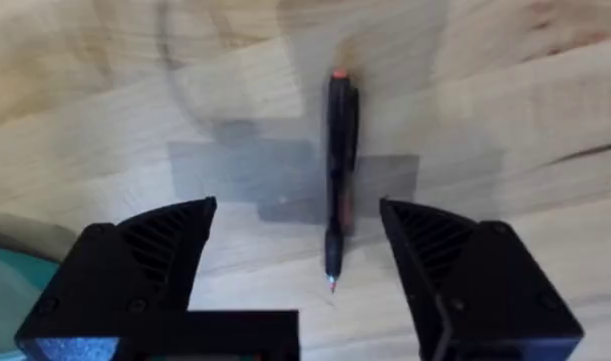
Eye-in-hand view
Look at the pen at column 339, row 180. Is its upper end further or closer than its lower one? closer
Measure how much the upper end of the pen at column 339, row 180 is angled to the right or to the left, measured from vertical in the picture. right by 4 degrees
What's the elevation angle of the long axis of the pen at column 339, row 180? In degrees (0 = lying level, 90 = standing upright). 1 degree
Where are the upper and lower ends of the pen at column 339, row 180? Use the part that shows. column 346, row 69 and column 332, row 292
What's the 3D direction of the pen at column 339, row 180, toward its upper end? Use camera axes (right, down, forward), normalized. [0.01, -0.87, -0.50]
